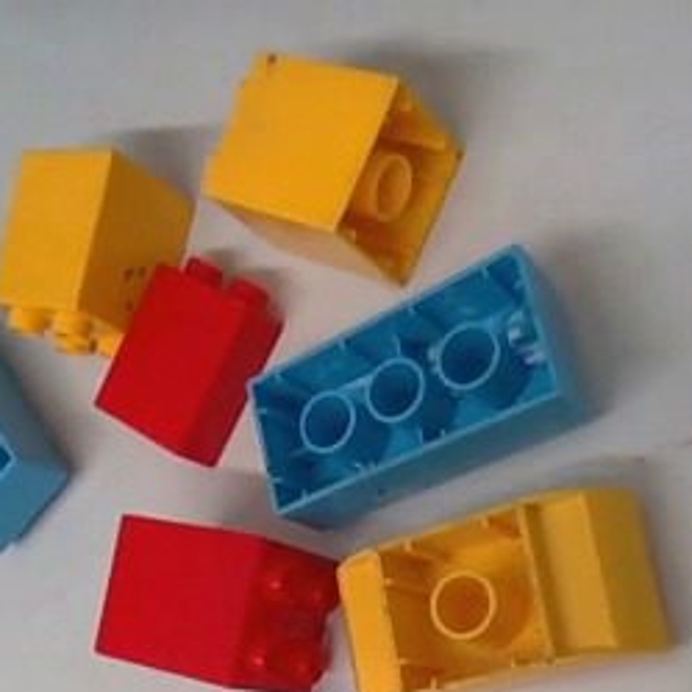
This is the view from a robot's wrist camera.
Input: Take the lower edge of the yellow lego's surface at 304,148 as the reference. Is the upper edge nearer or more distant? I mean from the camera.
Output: more distant
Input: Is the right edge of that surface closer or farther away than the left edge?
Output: closer
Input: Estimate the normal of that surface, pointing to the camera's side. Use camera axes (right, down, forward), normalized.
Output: x=-0.50, y=-0.31, z=-0.81
